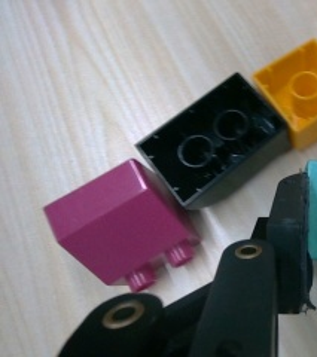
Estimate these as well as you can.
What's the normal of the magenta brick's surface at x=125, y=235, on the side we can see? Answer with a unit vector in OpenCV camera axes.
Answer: x=-0.03, y=0.33, z=-0.94
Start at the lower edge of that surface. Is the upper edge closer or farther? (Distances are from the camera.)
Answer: Closer
